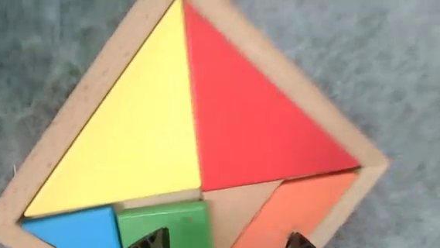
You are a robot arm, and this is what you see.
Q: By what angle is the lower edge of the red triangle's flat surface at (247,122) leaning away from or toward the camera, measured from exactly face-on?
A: Away by 2 degrees.
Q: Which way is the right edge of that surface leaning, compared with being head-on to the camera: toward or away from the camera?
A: Away.
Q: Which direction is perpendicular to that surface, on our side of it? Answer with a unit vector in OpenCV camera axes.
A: [0.21, 0.04, -0.98]
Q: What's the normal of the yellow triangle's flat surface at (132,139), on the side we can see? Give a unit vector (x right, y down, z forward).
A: [0.21, 0.06, -0.98]
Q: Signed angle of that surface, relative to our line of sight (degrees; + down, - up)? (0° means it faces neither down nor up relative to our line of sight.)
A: 6
